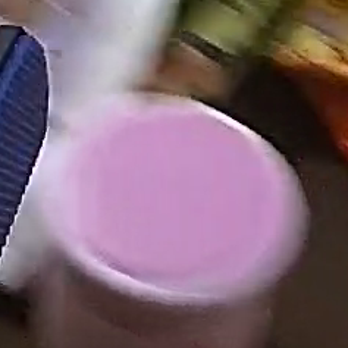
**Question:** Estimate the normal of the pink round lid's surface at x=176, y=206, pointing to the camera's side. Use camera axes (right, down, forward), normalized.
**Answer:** (0.08, -0.56, -0.83)

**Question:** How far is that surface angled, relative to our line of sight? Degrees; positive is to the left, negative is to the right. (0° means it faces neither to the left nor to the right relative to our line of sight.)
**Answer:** -6

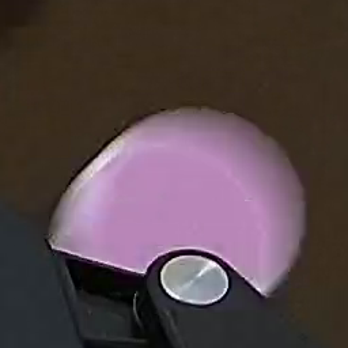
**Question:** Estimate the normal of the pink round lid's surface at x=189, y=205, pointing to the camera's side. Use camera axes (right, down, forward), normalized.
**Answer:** (0.23, -0.45, -0.86)

